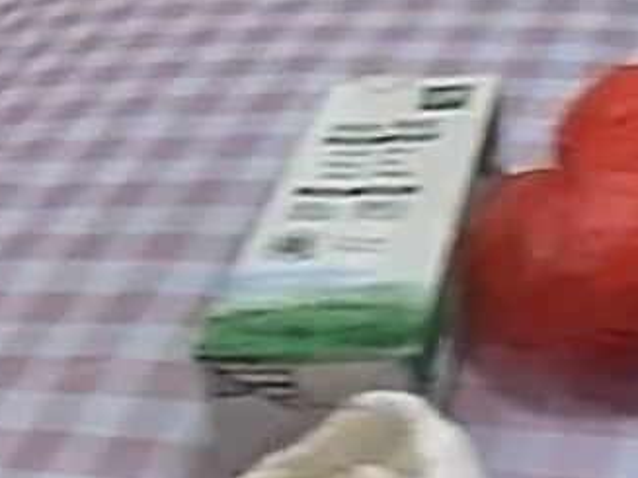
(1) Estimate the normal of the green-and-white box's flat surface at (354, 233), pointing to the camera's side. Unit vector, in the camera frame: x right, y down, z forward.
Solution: [-0.18, -0.83, -0.53]
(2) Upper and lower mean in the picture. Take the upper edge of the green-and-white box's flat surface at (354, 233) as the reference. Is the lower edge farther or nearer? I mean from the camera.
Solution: Nearer.
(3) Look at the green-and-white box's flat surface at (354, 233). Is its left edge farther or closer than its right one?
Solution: Farther.
